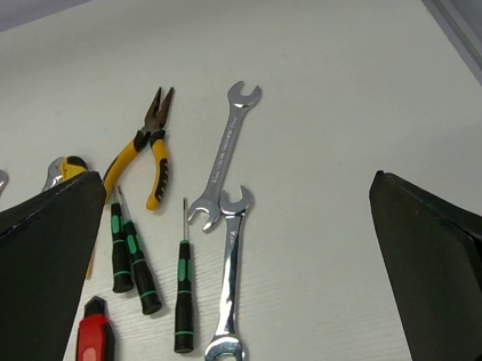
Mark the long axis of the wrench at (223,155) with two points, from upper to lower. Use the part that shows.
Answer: (247,83) and (199,230)
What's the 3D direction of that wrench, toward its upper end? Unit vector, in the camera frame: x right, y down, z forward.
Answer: (0.27, -0.88, 0.39)
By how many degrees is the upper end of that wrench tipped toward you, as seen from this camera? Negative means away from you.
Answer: -26
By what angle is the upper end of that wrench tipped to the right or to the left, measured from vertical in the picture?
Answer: 18 degrees right
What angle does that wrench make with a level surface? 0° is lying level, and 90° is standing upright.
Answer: 0 degrees
